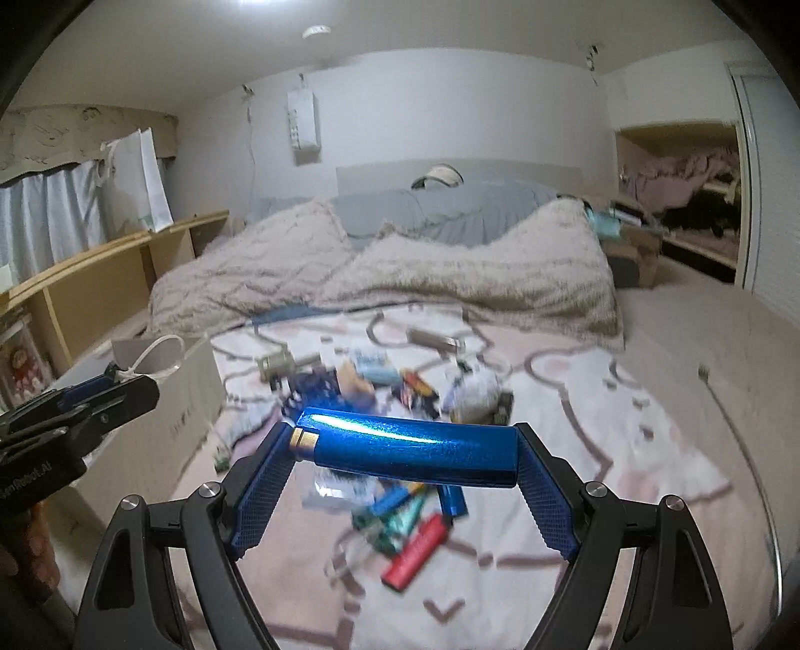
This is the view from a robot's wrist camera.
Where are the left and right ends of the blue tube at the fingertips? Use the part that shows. [294, 429] and [518, 461]
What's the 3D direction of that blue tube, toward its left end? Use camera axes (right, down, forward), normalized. x=-0.99, y=-0.11, z=0.13
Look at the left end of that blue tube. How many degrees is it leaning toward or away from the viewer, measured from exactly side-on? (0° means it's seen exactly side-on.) 4° away
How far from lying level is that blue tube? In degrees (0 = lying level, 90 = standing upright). 9°
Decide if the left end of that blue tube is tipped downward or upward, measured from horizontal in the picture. Up
